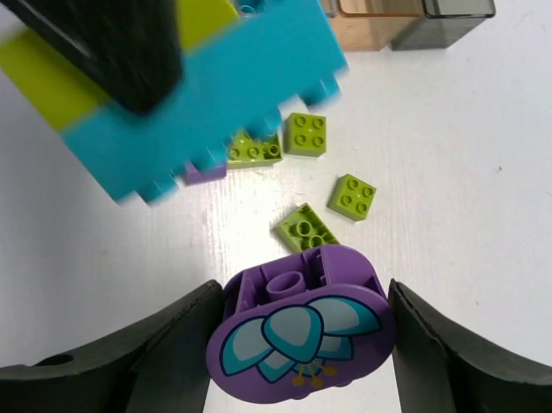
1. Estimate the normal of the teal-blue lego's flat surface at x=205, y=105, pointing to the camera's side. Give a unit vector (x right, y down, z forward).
(0.02, 0.29, -0.96)
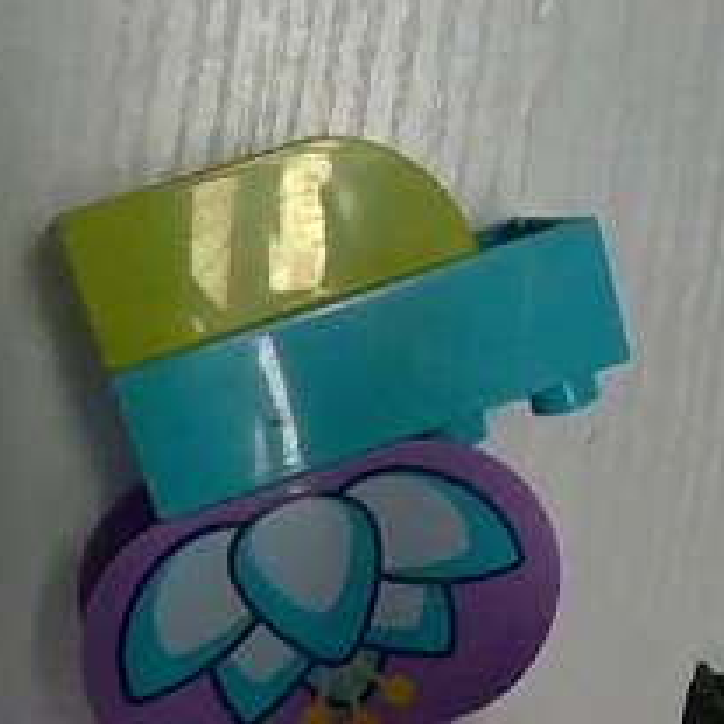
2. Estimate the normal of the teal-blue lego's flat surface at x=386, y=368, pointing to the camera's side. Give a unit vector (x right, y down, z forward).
(0.21, 0.10, -0.97)
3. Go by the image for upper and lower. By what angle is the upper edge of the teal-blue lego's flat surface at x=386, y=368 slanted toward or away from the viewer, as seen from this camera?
6 degrees toward
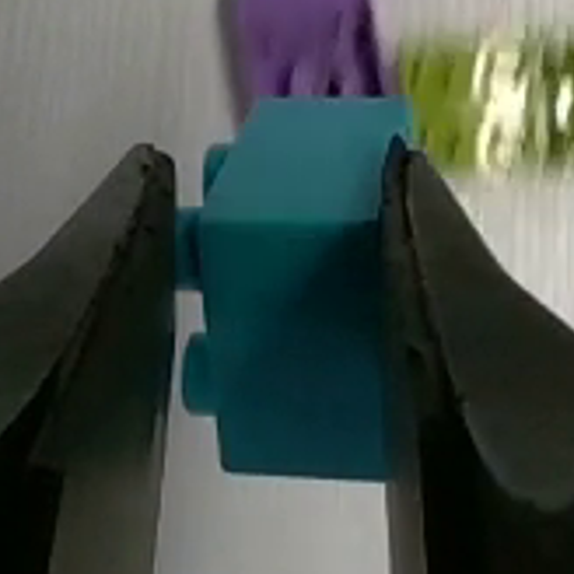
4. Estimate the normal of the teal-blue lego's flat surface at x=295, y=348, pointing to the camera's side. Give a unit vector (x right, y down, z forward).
(-0.14, 0.53, -0.84)
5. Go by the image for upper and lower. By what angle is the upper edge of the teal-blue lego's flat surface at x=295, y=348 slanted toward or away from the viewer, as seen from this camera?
35 degrees toward
